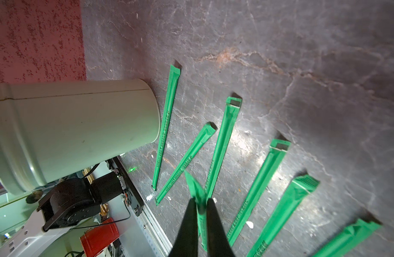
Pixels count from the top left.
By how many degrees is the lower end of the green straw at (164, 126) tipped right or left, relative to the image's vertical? Left by 10°.
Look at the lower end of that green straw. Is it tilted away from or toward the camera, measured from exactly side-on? Away from the camera.
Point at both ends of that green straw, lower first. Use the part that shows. (153, 190) and (175, 66)
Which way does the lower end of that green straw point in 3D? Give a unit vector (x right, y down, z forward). (-0.27, 0.79, 0.55)
